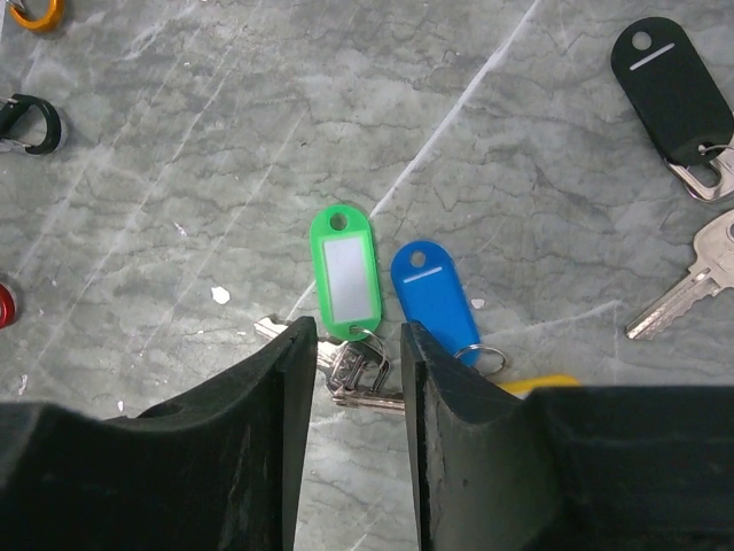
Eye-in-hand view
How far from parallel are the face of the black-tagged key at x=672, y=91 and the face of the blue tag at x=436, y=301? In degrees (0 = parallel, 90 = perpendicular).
1 degree
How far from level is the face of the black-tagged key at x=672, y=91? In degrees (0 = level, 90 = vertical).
4 degrees
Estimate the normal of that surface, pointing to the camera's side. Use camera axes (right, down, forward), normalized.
x=-0.24, y=0.07, z=-0.97
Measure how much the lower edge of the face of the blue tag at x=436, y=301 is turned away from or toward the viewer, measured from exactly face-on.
7 degrees away
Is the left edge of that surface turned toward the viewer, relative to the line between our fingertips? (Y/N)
N
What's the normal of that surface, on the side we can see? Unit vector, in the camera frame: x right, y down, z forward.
x=-0.23, y=0.06, z=-0.97
